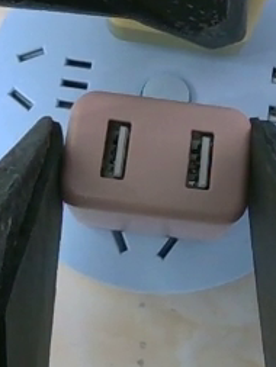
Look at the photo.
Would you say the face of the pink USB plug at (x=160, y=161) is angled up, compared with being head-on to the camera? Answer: yes
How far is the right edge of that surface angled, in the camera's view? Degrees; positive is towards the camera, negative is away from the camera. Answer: 0
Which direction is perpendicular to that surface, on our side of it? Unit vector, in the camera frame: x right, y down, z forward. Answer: x=-0.03, y=-0.25, z=-0.97
